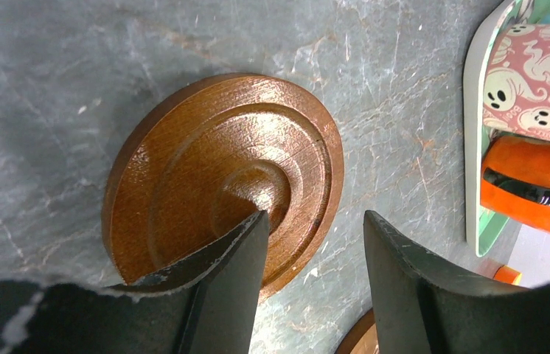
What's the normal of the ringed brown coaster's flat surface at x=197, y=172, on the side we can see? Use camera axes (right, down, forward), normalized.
(0.58, 0.33, -0.74)
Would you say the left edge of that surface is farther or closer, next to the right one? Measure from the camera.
closer
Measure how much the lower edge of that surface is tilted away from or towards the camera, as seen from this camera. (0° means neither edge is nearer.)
away from the camera by 20 deg
